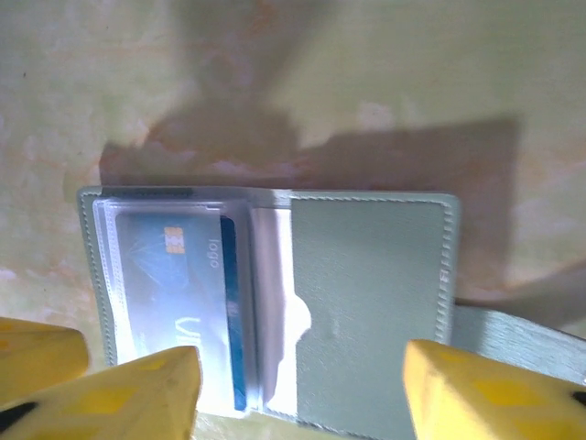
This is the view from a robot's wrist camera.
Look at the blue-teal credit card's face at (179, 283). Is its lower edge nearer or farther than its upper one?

Farther

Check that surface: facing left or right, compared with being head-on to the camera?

Left

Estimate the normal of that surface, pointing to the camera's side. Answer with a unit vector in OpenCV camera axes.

x=-0.26, y=0.21, z=-0.94

